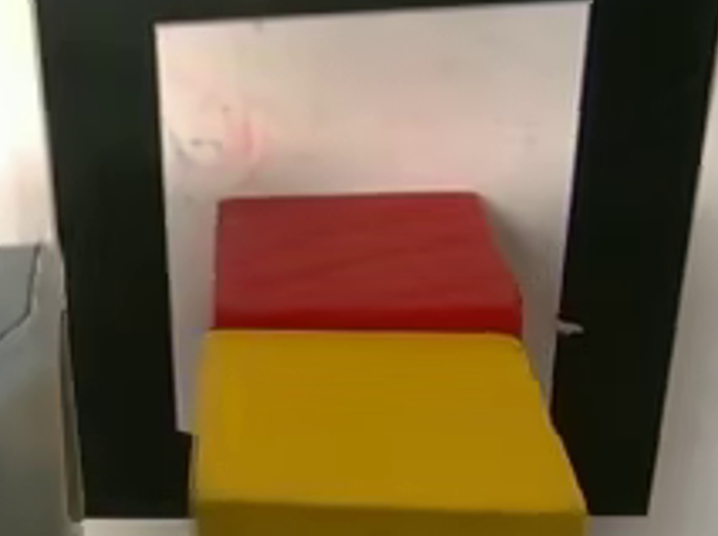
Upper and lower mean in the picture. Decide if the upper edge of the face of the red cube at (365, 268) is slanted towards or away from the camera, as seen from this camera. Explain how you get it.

Normal (right, down, forward): (0.03, -0.90, -0.43)
Result: Away from the camera

